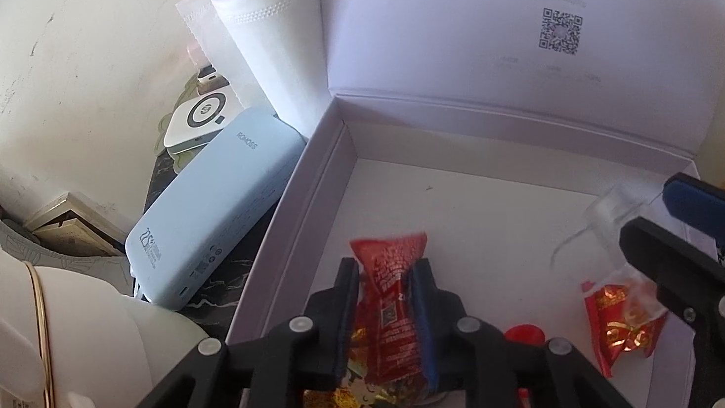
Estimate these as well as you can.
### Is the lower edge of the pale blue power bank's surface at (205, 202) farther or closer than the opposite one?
closer

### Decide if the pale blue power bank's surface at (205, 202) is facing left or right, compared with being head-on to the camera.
left

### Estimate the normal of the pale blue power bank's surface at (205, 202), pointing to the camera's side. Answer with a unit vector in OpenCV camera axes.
[-0.16, -0.46, -0.88]

